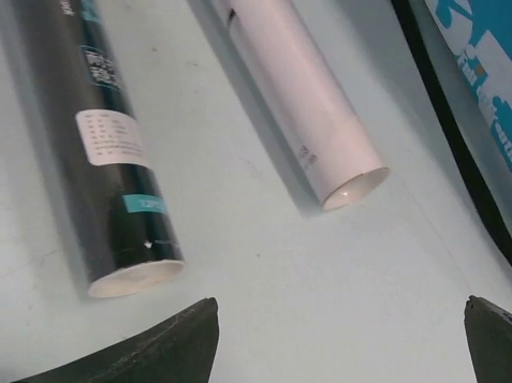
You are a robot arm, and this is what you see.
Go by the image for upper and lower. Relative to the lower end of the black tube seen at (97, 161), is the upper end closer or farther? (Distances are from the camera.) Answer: Farther.
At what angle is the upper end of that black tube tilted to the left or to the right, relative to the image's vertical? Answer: Left by 18 degrees.
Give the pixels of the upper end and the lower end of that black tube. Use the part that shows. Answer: (45, 0) and (138, 291)
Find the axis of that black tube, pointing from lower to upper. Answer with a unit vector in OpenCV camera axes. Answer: x=-0.32, y=-0.87, z=0.38
